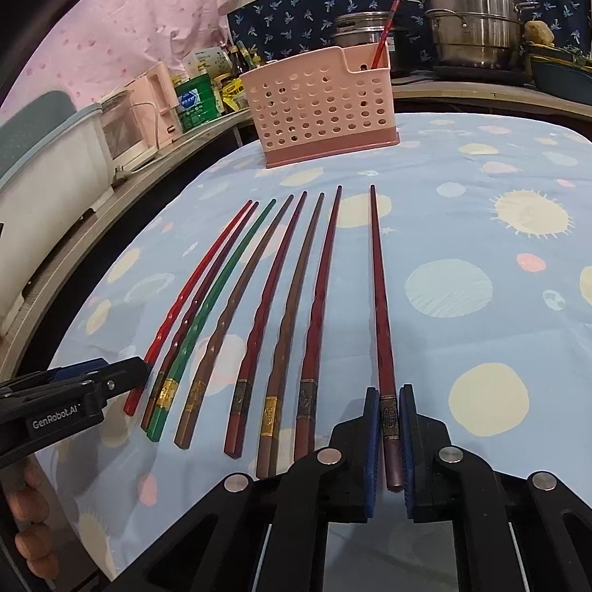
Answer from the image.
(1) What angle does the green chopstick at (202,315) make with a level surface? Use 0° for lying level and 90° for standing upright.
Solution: 0°
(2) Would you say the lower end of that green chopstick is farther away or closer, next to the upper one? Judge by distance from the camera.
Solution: closer
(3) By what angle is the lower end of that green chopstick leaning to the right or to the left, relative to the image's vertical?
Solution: left by 27°
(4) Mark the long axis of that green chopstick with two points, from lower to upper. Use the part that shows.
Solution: (151,440) and (275,199)
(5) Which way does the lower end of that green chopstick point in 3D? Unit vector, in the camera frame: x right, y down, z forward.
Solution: [-0.28, 0.73, -0.62]
